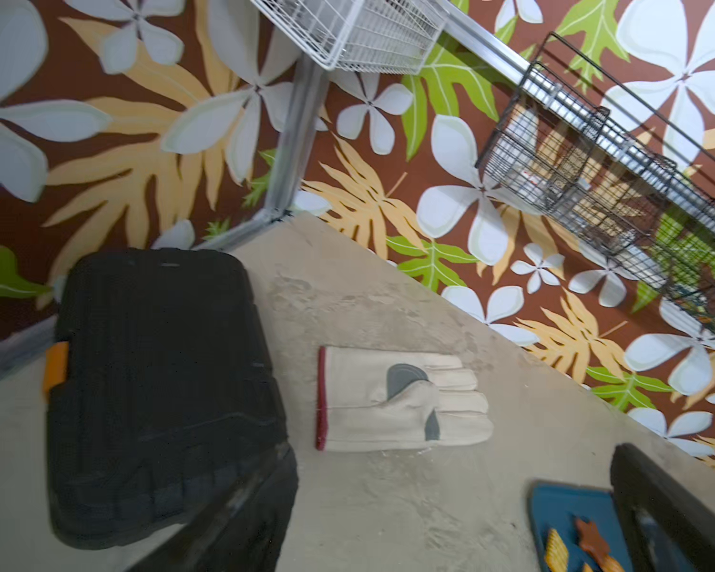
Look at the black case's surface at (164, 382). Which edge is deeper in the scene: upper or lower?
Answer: Upper
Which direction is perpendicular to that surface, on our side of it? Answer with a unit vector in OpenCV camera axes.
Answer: [0.33, -0.70, -0.63]
